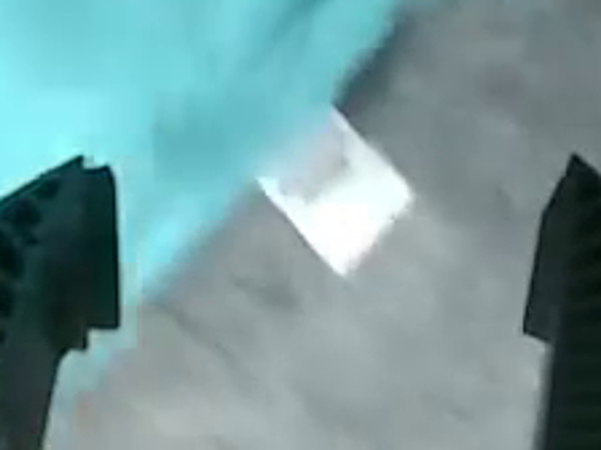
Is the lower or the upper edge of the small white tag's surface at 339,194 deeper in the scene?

Lower

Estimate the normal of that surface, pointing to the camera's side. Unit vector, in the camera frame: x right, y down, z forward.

x=-0.14, y=0.48, z=-0.86

